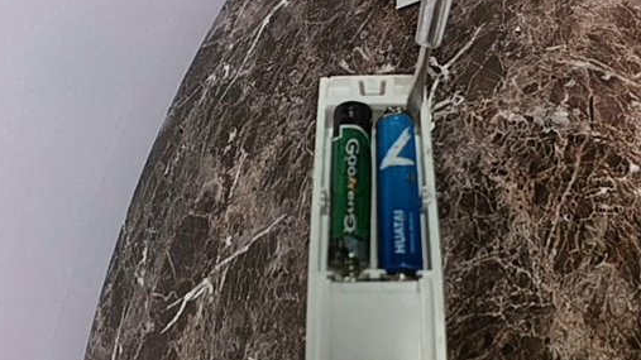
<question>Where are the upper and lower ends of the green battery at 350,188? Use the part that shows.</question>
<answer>353,101 and 348,276</answer>
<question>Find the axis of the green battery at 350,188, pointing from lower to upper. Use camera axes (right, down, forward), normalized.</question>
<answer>[0.06, -0.85, 0.52]</answer>
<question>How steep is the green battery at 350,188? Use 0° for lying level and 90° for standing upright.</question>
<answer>3°</answer>
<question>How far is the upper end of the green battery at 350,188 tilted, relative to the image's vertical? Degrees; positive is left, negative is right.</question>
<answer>-2</answer>
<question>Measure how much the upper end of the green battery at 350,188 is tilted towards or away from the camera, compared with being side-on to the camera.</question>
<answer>Away by 32°</answer>
